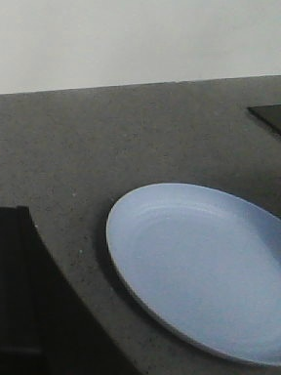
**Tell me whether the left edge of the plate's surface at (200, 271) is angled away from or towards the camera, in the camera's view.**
towards the camera

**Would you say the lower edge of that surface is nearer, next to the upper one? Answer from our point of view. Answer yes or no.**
yes

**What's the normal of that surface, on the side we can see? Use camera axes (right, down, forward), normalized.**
x=0.29, y=-0.73, z=-0.62

